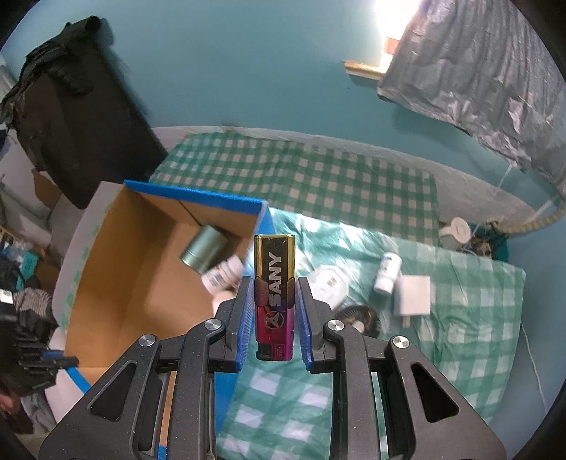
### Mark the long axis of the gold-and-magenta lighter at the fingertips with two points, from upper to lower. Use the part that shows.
(278, 234) and (273, 361)

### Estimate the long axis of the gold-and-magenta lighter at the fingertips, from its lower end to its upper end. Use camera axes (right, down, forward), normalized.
[0.03, -1.00, 0.02]

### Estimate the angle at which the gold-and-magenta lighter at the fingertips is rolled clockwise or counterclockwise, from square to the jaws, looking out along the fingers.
CW by 2°.

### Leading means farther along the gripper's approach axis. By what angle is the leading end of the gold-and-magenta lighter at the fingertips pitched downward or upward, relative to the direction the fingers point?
Up by 74°.

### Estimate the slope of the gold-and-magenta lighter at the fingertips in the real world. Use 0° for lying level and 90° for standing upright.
24°.

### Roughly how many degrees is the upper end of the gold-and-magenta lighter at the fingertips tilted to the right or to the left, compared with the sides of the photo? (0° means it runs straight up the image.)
Right by 2°.

